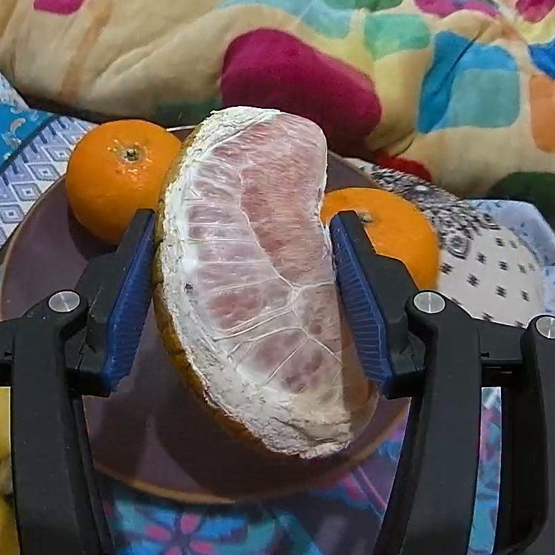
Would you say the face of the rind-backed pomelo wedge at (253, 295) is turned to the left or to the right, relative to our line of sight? right
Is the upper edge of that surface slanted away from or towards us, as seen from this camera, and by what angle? 21 deg away
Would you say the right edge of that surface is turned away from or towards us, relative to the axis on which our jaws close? away
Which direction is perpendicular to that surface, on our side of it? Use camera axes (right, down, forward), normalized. x=0.26, y=-0.39, z=-0.88
